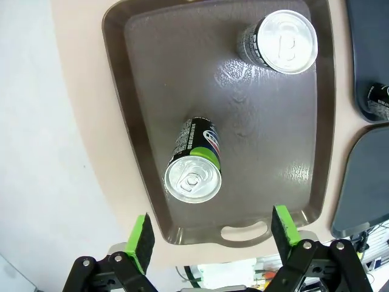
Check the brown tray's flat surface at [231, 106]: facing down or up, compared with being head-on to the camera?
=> Down.
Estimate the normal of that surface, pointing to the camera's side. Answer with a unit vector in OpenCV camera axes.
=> (-0.02, 0.42, -0.91)
